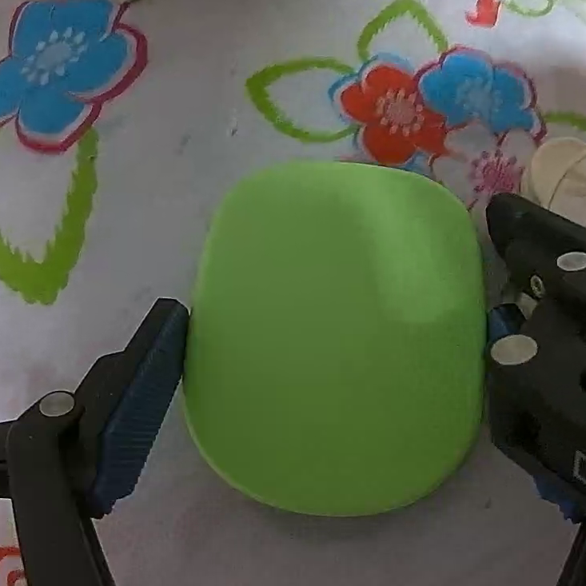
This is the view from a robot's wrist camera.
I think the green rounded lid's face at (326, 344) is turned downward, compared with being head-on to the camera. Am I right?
No.
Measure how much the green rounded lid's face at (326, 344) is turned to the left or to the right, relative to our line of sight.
3° left.
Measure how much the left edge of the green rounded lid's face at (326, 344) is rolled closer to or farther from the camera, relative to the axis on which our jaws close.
3° farther.
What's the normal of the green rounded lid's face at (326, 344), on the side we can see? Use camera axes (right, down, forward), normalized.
(-0.11, -0.29, -0.95)
